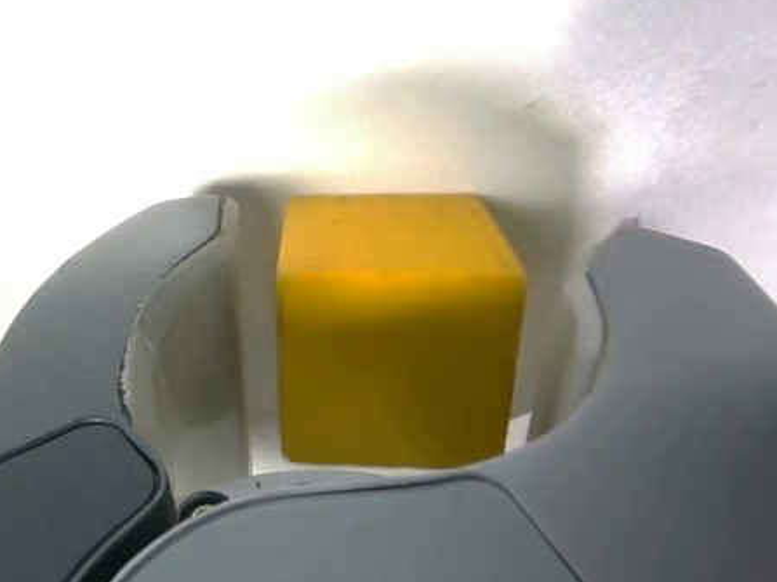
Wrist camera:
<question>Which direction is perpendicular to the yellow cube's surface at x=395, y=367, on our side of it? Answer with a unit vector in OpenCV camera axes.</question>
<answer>[0.07, 0.35, -0.93]</answer>
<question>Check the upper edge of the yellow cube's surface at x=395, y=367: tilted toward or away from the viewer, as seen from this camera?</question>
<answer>toward</answer>
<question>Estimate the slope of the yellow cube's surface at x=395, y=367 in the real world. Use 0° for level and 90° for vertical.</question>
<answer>6°</answer>
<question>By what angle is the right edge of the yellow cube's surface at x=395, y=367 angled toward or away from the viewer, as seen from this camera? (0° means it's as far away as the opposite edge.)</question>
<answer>away by 5°</answer>
